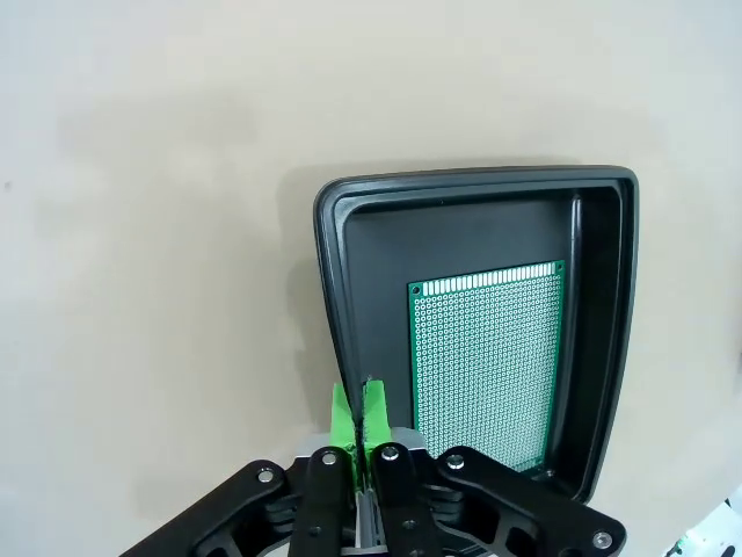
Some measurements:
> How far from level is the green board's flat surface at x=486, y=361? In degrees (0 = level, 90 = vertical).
2 degrees
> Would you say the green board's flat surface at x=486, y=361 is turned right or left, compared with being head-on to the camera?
right
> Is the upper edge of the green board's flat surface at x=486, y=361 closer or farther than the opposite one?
closer
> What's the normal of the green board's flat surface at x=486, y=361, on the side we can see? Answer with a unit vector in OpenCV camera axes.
(0.23, 0.24, -0.94)
